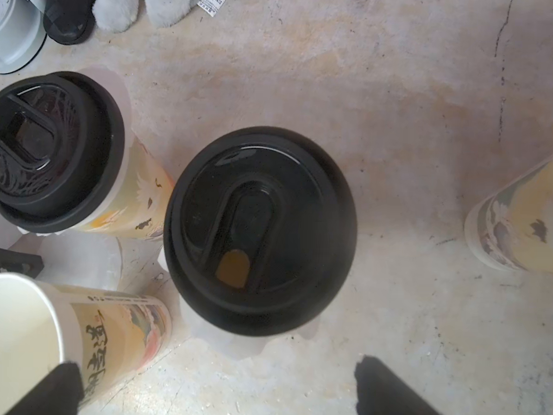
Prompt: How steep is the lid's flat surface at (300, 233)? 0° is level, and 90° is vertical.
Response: 3°.

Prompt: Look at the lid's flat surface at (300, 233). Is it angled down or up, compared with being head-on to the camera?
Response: Up.

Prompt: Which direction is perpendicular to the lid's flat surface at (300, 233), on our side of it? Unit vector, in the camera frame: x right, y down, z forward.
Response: x=0.00, y=-0.23, z=-0.97

